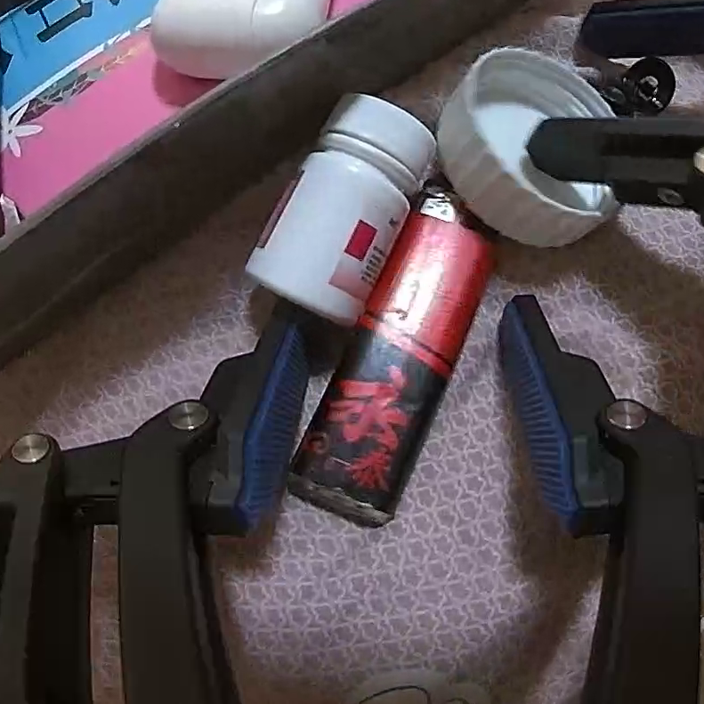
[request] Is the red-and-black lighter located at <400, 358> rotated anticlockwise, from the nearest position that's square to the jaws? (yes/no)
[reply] No.
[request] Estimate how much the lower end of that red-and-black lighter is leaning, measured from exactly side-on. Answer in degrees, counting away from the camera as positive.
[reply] -10
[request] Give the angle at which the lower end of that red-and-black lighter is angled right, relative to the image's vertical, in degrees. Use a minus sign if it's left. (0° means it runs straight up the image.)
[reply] -23
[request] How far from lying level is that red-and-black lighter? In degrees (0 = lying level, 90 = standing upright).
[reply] 2°.
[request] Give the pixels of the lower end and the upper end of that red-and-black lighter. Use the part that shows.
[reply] <331, 513> and <465, 200>
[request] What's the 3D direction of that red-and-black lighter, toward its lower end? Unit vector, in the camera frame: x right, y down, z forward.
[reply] x=-0.41, y=0.90, z=-0.14
